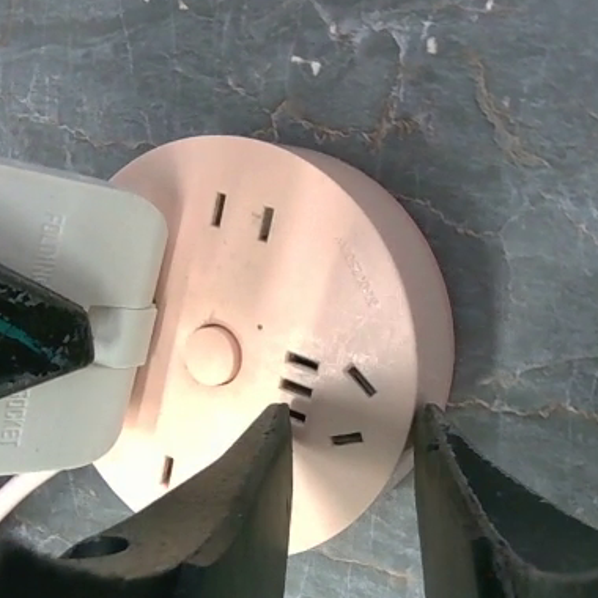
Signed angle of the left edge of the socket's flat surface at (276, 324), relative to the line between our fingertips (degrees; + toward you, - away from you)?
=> -21
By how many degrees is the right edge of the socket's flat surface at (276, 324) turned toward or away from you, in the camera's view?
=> 28° toward
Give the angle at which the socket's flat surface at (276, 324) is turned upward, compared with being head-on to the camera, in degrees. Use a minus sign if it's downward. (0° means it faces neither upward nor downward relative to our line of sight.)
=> -5
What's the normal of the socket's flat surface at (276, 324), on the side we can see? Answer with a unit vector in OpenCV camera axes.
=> (-0.44, 0.04, -0.90)
